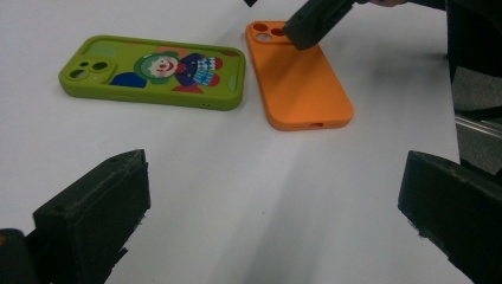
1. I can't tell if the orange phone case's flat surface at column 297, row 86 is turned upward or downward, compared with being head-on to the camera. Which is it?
up
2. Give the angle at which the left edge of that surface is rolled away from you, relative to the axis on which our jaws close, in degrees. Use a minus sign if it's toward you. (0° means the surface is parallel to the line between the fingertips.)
-6
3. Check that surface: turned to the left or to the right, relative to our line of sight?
right
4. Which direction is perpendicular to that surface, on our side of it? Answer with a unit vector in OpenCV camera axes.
(0.11, -0.60, -0.79)
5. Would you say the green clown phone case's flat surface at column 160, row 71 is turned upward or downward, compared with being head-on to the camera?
up
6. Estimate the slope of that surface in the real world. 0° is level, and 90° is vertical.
1 degree
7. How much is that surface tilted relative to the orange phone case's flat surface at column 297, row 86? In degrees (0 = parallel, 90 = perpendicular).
1 degree
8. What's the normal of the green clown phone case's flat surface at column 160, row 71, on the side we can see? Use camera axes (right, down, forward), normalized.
(0.10, -0.62, -0.78)
